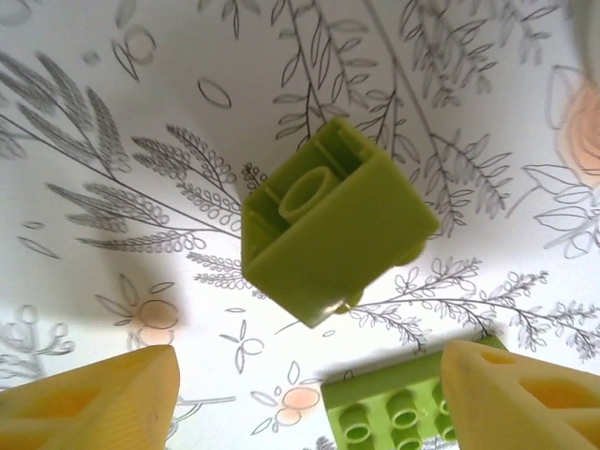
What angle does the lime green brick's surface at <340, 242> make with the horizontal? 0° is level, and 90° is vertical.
4°.
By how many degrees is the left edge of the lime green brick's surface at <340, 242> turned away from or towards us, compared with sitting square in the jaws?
Towards by 7°.
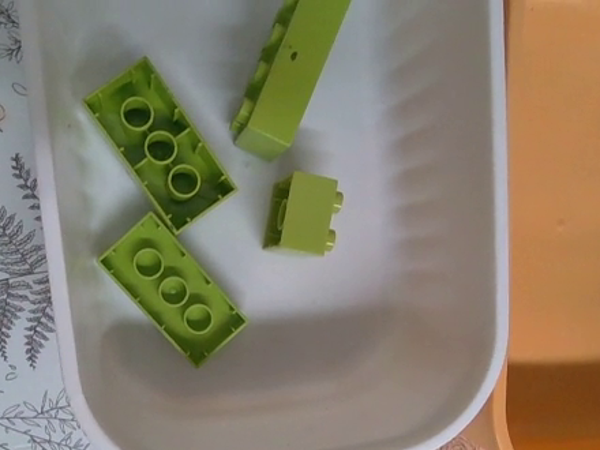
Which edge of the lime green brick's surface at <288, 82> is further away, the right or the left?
Right.
